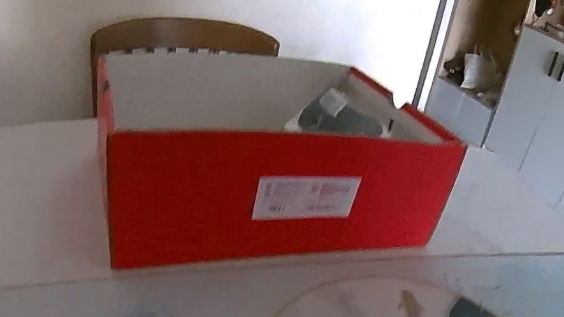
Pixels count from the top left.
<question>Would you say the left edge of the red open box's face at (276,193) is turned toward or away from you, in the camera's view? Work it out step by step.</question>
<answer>Normal (right, down, forward): (0.33, 0.50, -0.80)
Result: toward</answer>
